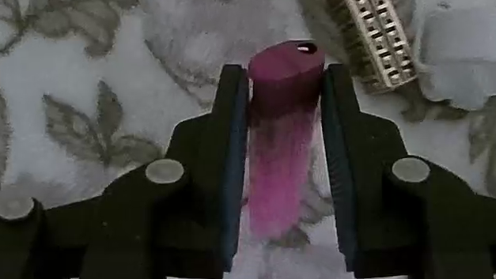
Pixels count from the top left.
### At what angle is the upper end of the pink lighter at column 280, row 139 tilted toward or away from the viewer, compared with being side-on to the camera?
40 degrees toward

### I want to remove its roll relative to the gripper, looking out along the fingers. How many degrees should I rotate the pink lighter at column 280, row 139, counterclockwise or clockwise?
turn it 3 degrees CCW

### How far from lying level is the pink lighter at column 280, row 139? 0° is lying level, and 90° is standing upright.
36 degrees

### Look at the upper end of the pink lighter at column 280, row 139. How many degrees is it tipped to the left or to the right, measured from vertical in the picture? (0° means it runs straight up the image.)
5 degrees right

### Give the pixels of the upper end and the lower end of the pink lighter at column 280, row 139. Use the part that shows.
column 288, row 39 and column 272, row 239

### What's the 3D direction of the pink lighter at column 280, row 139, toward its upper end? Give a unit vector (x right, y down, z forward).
x=0.03, y=-0.79, z=-0.61

